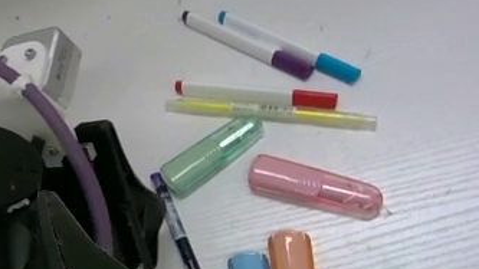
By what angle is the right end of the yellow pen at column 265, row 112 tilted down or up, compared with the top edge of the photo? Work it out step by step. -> Ends: right column 376, row 122; left column 166, row 104
Result: 5° down
